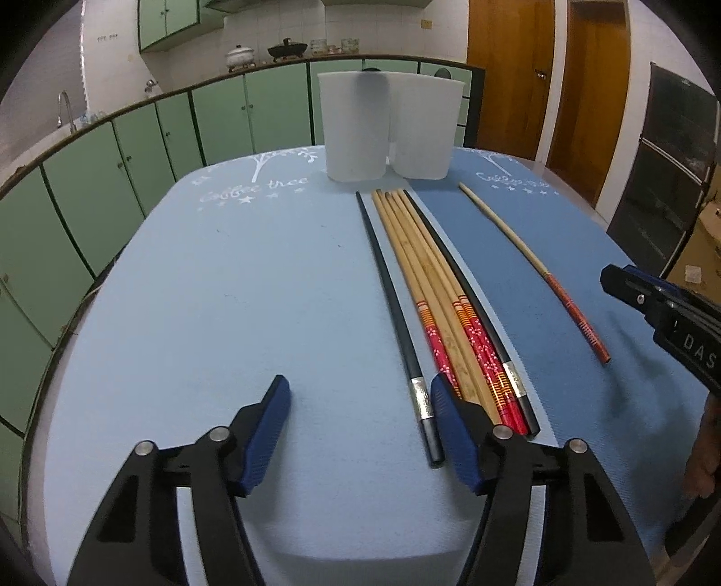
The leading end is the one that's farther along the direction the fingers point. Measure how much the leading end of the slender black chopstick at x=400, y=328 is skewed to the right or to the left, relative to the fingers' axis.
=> To the left by 10°.
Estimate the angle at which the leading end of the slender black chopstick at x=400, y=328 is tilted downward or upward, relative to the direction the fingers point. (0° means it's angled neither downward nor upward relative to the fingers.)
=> Upward by 32°.
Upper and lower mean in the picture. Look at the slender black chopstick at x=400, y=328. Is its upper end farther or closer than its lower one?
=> Farther.
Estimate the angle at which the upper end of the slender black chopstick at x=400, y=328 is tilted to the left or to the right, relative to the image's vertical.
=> To the left by 17°.
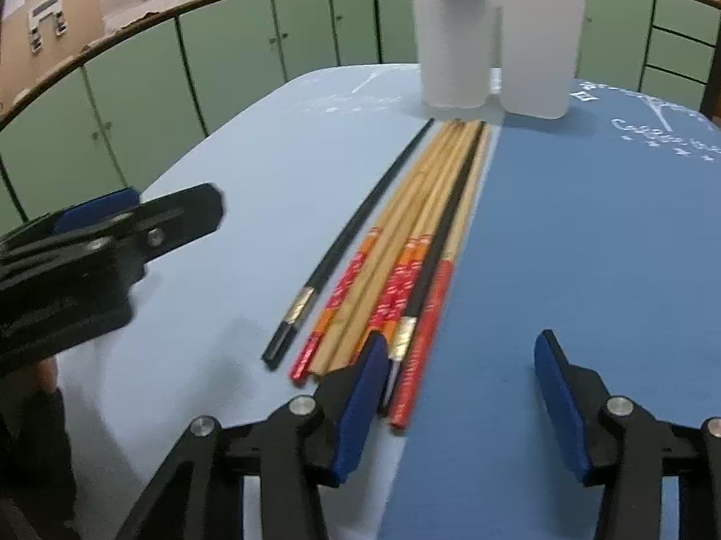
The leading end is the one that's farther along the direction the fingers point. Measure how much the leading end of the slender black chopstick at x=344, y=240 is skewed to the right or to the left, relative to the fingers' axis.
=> To the right by 15°.
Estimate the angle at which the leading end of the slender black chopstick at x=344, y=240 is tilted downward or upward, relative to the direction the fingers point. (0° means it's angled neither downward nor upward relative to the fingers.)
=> Upward by 29°.
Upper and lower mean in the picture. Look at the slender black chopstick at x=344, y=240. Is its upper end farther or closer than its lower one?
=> Farther.
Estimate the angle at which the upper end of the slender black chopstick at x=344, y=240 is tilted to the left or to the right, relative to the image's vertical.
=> To the right by 34°.
